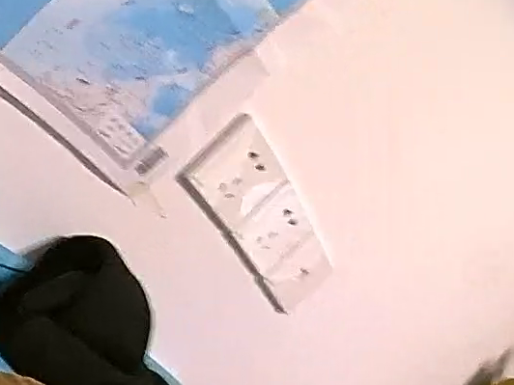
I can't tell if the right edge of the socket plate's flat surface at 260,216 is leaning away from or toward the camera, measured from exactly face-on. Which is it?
Away.
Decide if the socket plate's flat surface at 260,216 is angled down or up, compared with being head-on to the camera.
Down.
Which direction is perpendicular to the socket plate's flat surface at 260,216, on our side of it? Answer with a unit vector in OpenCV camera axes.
(0.61, 0.48, -0.63)
